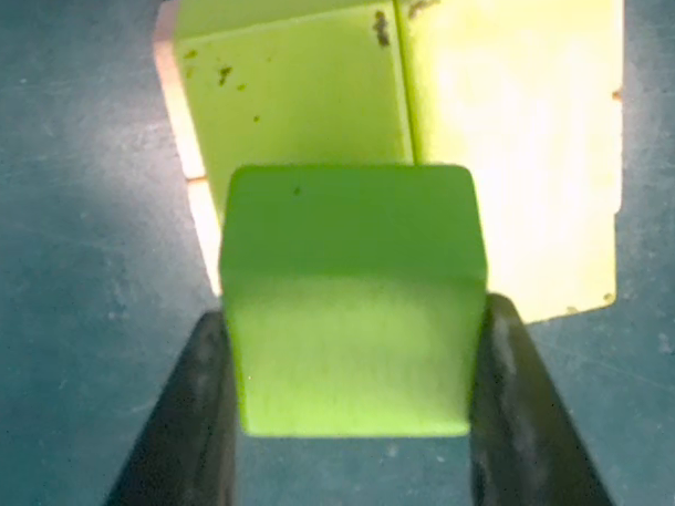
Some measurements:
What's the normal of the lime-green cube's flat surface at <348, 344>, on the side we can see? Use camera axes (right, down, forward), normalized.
x=-0.04, y=0.70, z=-0.72
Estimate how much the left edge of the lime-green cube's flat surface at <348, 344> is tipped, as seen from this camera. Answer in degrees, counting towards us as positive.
-3
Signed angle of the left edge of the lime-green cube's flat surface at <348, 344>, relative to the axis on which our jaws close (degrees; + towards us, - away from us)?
-3
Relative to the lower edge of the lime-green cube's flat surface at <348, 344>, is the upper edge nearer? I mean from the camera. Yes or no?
yes
